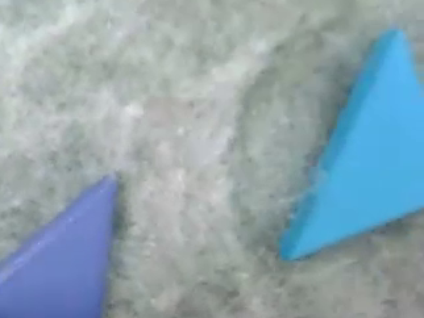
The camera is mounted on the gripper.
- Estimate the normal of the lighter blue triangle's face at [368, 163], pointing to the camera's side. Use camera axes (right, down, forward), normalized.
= x=0.27, y=0.09, z=-0.96
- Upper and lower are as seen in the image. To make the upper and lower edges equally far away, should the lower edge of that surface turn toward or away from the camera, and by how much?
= Turn it toward the camera by 7°
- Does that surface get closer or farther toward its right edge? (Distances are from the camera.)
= Farther
